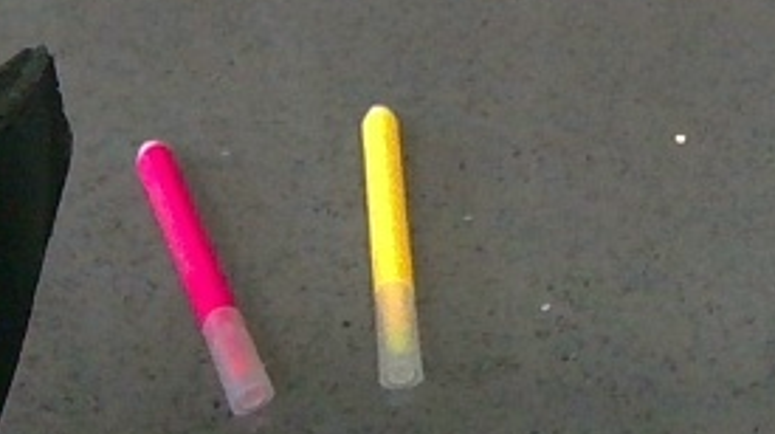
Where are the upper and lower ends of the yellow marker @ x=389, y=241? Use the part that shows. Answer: x=377, y=105 and x=401, y=387
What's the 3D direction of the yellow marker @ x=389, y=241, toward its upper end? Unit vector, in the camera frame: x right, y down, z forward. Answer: x=-0.08, y=-0.83, z=0.55
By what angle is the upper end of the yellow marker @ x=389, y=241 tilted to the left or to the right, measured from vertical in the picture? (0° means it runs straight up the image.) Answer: left by 5°
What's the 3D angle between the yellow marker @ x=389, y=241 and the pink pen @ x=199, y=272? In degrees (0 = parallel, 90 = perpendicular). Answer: 22°
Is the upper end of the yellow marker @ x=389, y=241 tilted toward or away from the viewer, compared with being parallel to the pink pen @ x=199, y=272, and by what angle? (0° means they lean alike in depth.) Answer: toward by 1°
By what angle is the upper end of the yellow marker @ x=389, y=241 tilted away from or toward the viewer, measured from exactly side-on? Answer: away by 33°
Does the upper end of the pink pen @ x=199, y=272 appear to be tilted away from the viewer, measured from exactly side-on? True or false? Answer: true
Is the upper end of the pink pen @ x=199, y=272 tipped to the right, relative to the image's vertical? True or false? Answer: false
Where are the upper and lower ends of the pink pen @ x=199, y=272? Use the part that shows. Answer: x=146, y=142 and x=255, y=409
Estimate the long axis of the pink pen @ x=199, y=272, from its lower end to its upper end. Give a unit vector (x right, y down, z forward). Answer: x=-0.44, y=-0.69, z=0.57
